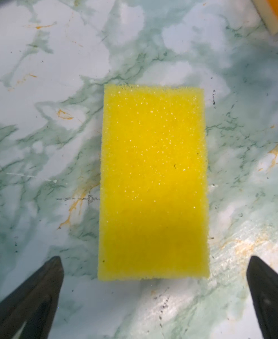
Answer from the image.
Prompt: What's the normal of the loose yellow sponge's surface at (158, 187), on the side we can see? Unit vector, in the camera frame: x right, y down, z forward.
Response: (0.01, -0.11, -0.99)

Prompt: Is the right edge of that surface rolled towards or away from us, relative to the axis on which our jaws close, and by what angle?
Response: away by 4 degrees

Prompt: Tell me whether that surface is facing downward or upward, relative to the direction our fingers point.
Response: up

